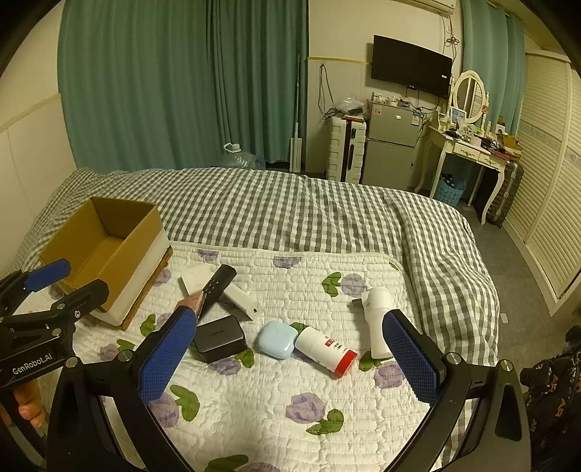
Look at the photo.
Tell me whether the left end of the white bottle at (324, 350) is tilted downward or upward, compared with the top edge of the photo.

Up

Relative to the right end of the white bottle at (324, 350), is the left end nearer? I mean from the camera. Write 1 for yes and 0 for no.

0

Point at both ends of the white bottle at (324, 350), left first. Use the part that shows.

(299, 334) and (350, 366)

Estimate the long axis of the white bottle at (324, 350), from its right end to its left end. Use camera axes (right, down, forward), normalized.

x=-0.76, y=-0.34, z=0.55

